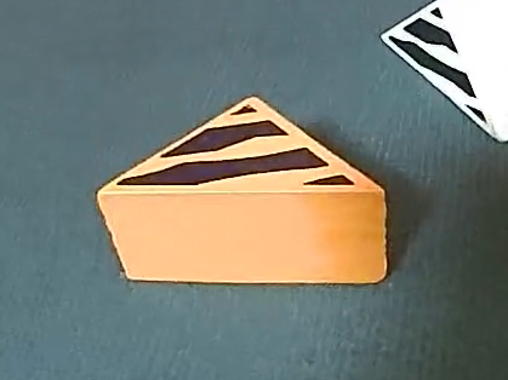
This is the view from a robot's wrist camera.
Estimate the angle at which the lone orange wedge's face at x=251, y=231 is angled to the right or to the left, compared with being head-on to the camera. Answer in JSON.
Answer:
{"direction": "left", "degrees": 9}
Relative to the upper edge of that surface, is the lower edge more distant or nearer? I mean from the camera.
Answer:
more distant
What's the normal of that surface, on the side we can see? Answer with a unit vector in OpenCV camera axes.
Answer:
[-0.11, 0.70, -0.71]
